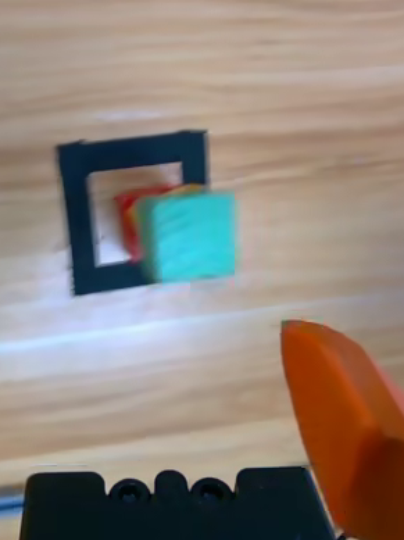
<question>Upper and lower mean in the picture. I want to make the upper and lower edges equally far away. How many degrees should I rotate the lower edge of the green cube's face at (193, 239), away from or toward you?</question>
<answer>turn it toward me by 9°</answer>
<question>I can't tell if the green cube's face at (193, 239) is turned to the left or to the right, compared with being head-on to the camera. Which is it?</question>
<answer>right</answer>
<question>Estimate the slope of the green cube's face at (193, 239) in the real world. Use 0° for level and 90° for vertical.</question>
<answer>2°</answer>
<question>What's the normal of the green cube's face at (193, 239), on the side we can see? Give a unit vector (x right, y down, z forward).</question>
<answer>(0.27, 0.20, -0.94)</answer>
